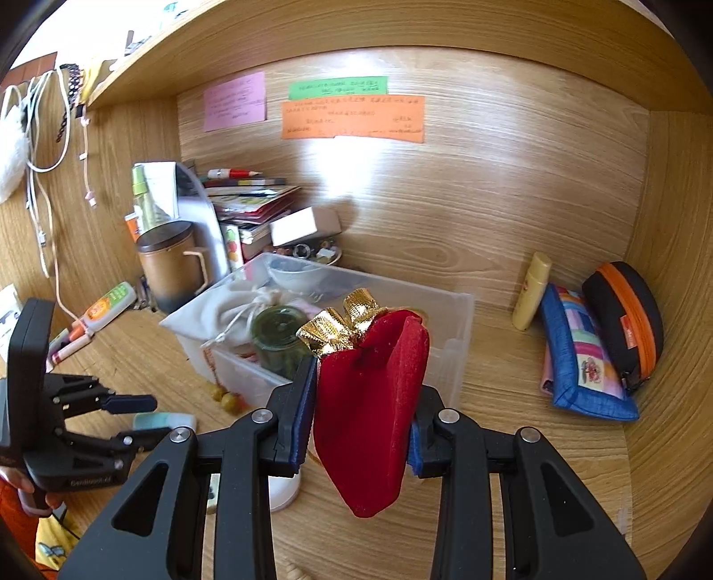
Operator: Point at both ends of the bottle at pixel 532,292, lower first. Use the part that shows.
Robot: 518,329 and 544,254
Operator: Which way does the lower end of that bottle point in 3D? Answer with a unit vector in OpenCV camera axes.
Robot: x=0.00, y=0.84, z=0.54
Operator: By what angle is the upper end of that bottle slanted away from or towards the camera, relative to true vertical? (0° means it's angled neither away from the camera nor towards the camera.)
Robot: Towards by 1 degree.
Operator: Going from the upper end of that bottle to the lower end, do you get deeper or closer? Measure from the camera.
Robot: Deeper.
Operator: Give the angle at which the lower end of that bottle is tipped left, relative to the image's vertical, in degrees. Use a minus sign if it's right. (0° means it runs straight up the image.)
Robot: 19
